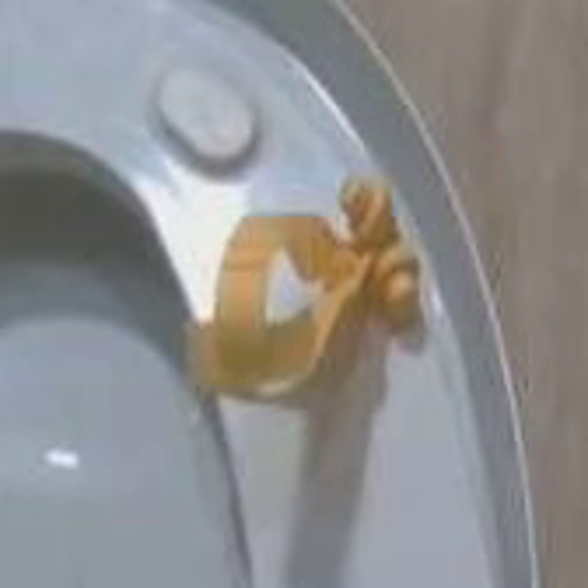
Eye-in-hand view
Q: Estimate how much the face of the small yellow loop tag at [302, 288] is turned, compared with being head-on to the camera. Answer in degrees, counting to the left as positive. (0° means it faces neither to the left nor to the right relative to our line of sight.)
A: -17
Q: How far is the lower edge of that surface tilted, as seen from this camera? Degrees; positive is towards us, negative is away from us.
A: -1
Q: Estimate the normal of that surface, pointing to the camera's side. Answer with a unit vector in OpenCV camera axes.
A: x=0.29, y=0.03, z=-0.96
